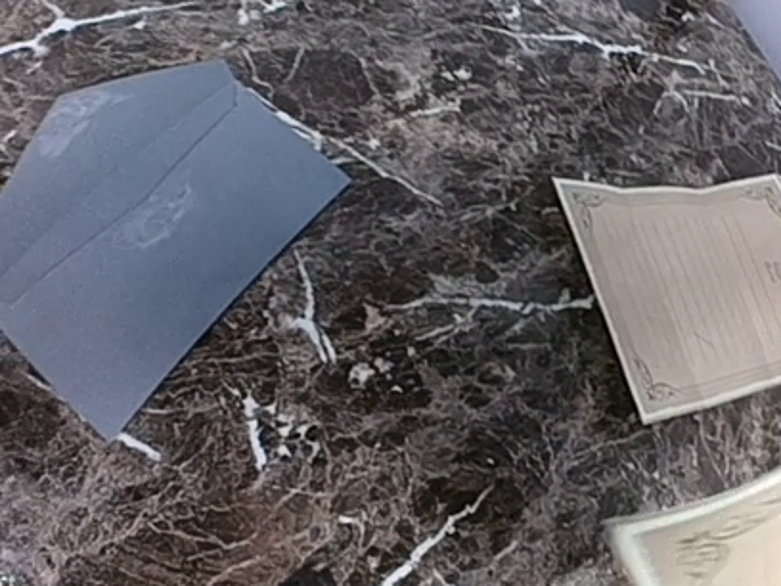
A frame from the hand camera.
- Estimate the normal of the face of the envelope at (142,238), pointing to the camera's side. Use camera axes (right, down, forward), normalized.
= [0.27, -0.38, -0.88]
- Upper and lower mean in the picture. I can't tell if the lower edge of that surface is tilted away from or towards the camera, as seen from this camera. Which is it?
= Towards.
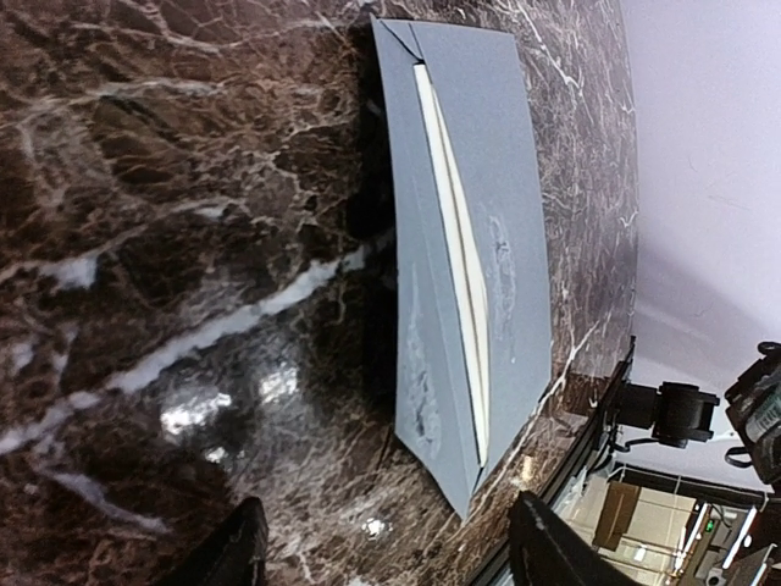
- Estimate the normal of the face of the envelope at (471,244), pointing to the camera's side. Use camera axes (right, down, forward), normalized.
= [0.76, 0.10, -0.64]
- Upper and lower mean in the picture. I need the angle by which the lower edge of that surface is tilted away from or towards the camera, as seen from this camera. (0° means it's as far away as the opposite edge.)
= 4° away.
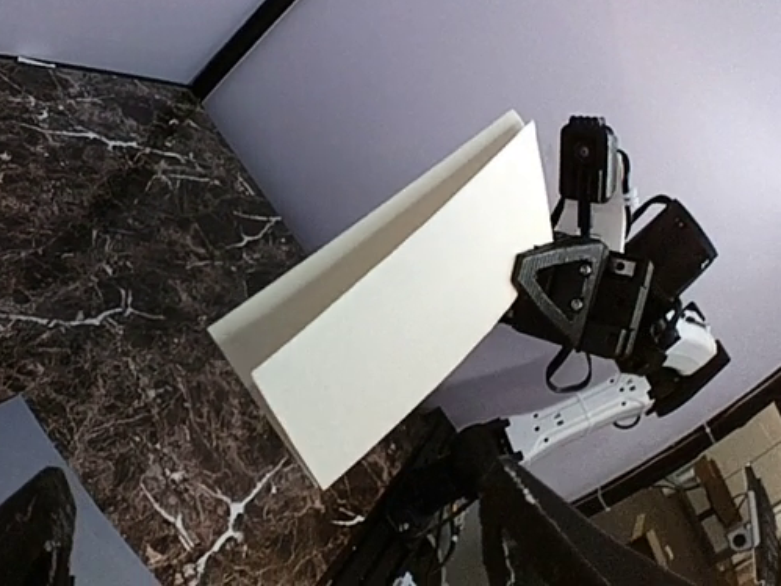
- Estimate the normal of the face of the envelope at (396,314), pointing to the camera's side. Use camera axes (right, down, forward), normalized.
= [0.70, 0.26, -0.66]
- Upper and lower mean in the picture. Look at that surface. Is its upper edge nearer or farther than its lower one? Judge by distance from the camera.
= Nearer.
